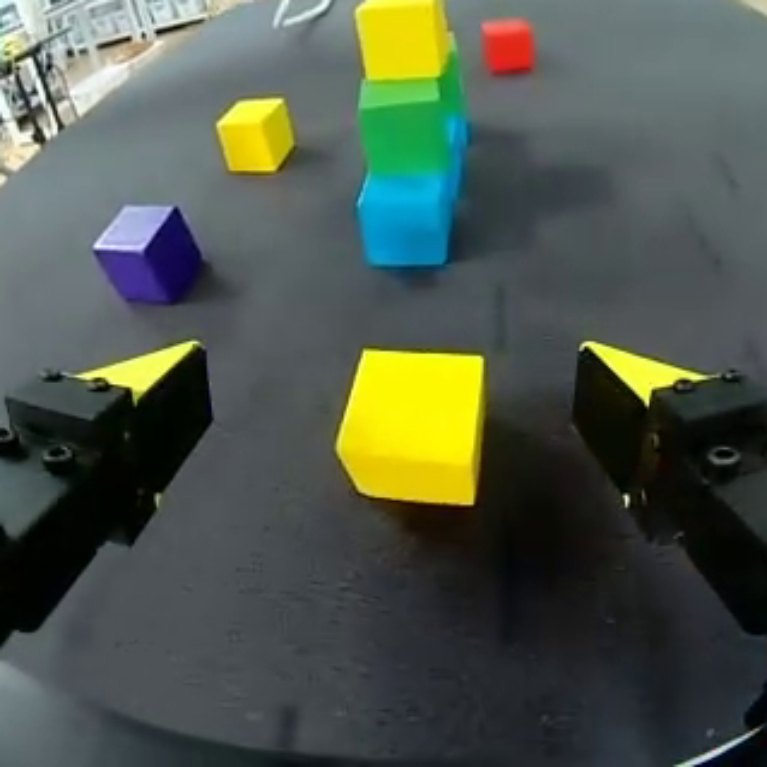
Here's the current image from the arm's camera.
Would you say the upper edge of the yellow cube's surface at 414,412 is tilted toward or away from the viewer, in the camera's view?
away from the viewer
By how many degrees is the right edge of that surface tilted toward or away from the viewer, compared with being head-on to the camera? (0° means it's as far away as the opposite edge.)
toward the viewer by 8°
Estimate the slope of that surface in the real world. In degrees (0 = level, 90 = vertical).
3°
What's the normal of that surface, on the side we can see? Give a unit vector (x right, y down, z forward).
x=-0.16, y=-0.51, z=-0.84
